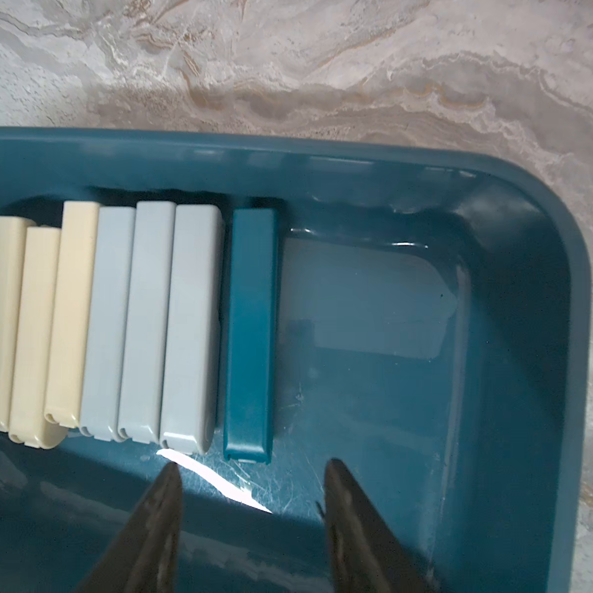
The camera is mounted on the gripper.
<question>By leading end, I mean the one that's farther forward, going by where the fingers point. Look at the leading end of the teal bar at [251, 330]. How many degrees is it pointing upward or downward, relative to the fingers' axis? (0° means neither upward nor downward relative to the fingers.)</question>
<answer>Upward by 59°.</answer>
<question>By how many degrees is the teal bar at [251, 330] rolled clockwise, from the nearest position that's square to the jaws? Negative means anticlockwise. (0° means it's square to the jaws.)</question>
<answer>0</answer>
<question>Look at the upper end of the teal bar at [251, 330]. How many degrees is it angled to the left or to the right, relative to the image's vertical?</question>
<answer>To the right by 1°.</answer>
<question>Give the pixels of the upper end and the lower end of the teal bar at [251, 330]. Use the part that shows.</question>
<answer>[253, 208] and [249, 462]</answer>
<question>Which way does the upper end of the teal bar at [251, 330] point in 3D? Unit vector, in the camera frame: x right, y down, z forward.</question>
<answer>(0.01, -1.00, 0.06)</answer>
